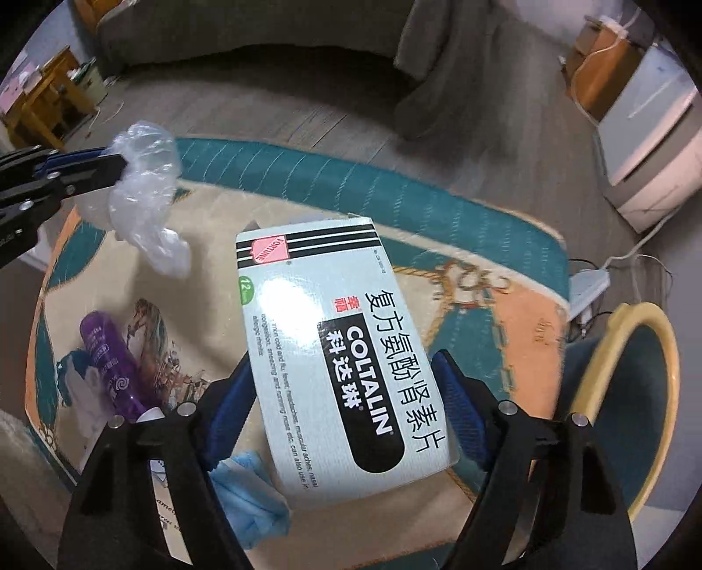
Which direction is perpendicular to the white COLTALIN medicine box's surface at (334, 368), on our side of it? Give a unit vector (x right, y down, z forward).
(0.12, -0.47, -0.88)

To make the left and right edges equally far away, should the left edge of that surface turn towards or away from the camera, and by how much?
turn it away from the camera by 3°

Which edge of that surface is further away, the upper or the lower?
upper

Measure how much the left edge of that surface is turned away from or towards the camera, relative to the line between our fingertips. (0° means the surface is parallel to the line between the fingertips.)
towards by 6°

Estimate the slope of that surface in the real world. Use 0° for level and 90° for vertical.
13°

